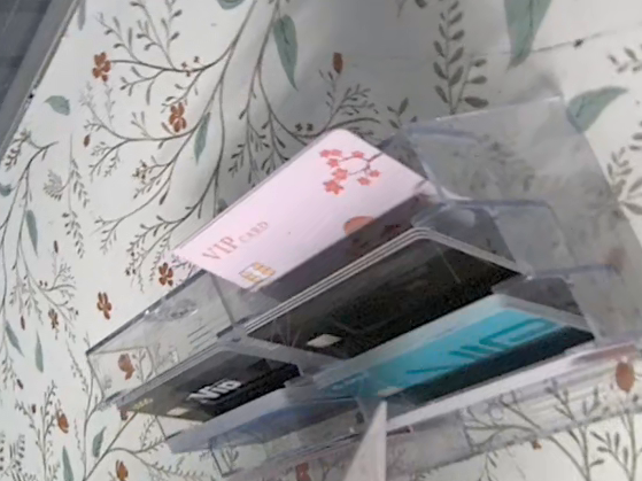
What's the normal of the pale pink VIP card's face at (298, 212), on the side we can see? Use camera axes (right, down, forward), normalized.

(-0.06, 0.84, -0.54)

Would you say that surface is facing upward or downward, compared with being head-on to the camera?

Downward.

